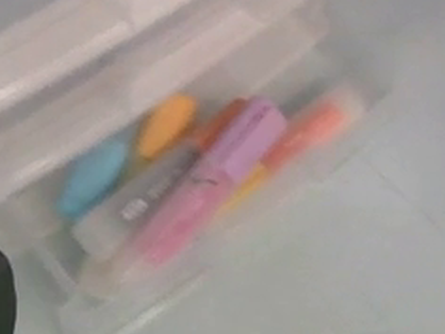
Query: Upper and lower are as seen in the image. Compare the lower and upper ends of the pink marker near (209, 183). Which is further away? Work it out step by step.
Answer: Ends: upper (275, 107); lower (143, 261)
Axis, lower to upper (right, down, forward): (0.63, -0.74, 0.24)
Result: Upper.
